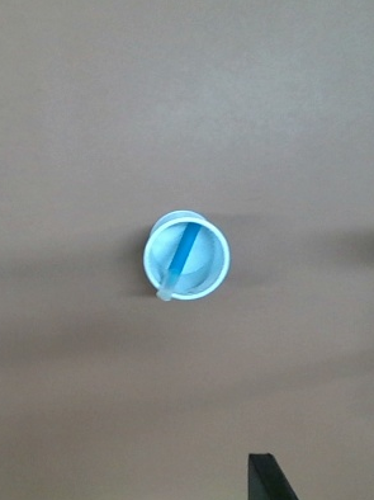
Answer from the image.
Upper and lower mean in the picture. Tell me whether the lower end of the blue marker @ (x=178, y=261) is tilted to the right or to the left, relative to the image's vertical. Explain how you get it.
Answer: Ends: lower (x=162, y=299); upper (x=194, y=223)
Result: to the left
